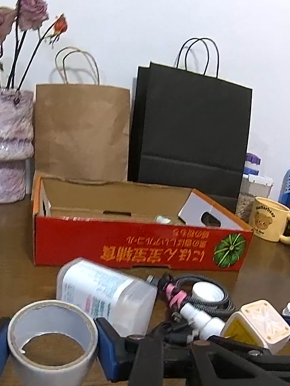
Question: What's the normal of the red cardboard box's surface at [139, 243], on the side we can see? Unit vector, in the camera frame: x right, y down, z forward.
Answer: (0.30, 0.33, -0.90)

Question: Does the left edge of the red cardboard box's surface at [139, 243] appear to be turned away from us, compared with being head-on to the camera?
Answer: no

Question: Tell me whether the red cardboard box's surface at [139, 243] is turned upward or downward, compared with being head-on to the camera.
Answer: down

